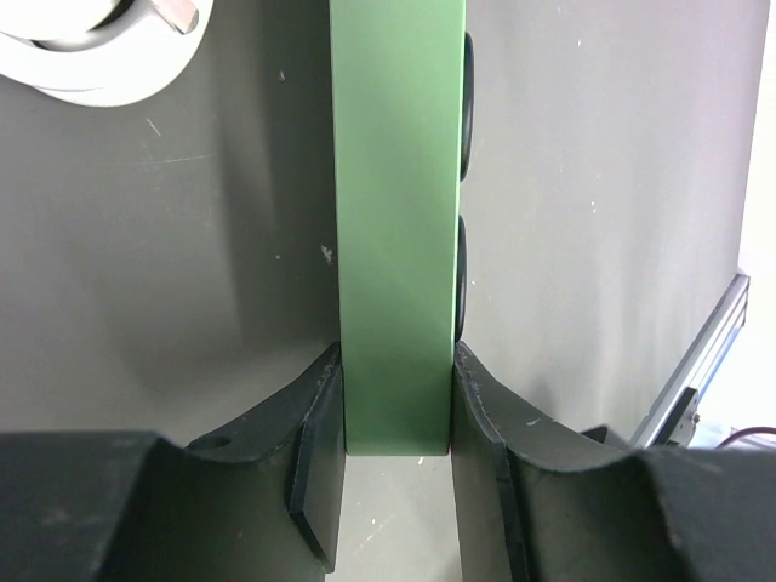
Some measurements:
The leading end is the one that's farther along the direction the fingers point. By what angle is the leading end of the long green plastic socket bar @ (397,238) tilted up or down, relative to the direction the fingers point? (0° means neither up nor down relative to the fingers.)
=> 56 deg up
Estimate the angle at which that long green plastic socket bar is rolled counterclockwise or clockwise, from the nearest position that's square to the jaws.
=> 1 deg clockwise
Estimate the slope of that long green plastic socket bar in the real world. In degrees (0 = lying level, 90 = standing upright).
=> 0 deg
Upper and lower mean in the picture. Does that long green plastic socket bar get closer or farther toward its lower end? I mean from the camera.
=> farther
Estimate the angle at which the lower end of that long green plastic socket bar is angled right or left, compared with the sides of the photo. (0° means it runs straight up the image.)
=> 1 deg left
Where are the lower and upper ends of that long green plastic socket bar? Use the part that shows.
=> (395,454) and (400,0)
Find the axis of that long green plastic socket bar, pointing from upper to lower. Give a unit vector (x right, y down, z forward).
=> x=-0.01, y=0.96, z=0.27
